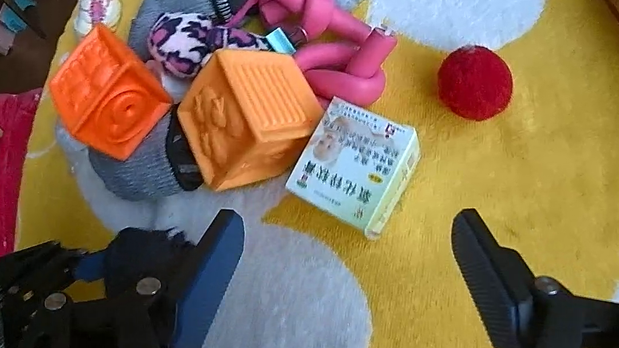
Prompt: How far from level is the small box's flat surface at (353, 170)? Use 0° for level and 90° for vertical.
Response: 1°

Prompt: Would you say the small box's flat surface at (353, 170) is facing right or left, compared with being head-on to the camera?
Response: Left

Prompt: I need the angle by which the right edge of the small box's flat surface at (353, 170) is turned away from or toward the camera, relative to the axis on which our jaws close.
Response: Toward the camera by 15°

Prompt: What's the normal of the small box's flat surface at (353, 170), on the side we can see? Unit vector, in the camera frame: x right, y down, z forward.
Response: [-0.34, -0.17, -0.92]

